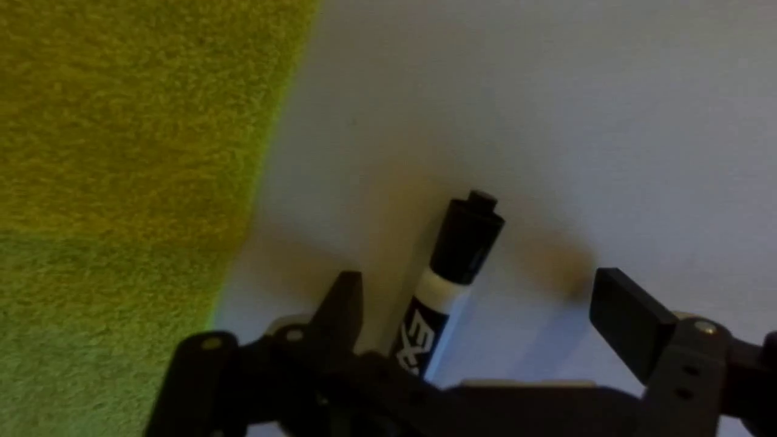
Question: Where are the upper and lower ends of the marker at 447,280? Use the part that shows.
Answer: 486,193 and 407,371

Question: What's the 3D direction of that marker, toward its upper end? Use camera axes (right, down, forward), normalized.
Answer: x=0.34, y=-0.90, z=-0.29

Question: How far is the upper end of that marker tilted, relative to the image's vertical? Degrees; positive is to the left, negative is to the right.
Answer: -24

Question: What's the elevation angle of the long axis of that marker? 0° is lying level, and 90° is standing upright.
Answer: 1 deg

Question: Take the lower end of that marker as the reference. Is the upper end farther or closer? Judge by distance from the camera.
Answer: closer

